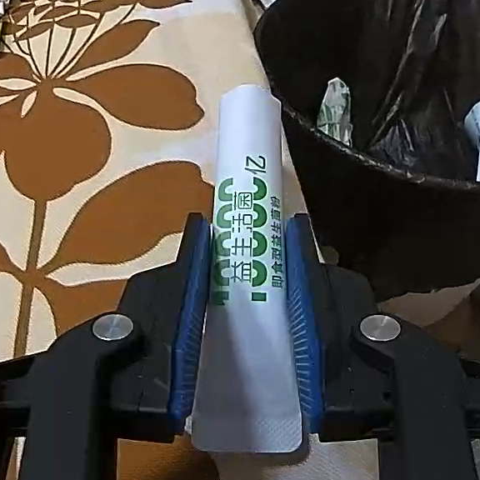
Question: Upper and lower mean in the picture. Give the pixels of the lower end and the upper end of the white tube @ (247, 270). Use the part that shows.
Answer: (248, 452) and (247, 85)

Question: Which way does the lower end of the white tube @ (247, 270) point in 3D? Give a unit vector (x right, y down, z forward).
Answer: x=-0.01, y=0.85, z=-0.53

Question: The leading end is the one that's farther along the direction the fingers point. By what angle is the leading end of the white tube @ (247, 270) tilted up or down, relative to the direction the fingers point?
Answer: 28 degrees up

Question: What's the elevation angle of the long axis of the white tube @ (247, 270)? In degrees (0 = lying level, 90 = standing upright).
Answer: 2 degrees

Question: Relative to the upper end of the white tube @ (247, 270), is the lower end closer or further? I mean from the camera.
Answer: closer

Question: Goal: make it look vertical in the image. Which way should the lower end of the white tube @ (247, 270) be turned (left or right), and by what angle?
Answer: 0 degrees

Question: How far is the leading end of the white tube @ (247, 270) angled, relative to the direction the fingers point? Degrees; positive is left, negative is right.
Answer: 0

